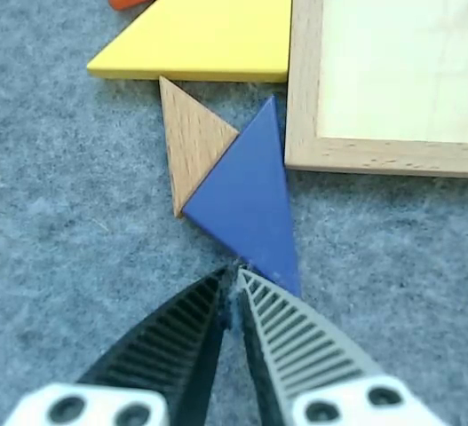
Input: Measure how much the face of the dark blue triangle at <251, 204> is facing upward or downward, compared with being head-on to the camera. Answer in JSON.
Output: {"direction": "up", "degrees": 7}
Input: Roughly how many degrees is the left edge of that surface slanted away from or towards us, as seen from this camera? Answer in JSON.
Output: {"direction": "away", "degrees": 5}
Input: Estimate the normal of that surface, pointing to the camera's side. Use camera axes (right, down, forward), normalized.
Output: (-0.13, -0.09, -0.99)
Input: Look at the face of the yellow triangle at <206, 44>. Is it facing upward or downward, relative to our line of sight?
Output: up
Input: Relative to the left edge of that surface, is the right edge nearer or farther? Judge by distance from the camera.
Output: nearer
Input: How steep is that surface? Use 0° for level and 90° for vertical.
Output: 2 degrees
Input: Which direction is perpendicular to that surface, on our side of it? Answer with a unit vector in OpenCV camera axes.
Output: (-0.15, -0.09, -0.98)
